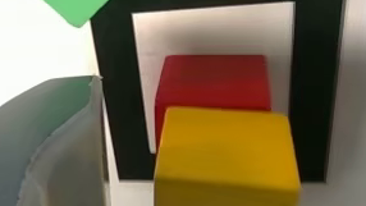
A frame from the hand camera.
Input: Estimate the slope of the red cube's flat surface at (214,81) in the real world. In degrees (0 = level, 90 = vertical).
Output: 88°
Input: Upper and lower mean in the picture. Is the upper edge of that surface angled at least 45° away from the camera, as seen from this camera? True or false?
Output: True
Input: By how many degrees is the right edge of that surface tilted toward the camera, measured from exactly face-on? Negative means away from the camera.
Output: -4
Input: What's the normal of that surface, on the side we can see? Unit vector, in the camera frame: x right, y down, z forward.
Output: x=0.01, y=-0.87, z=-0.50
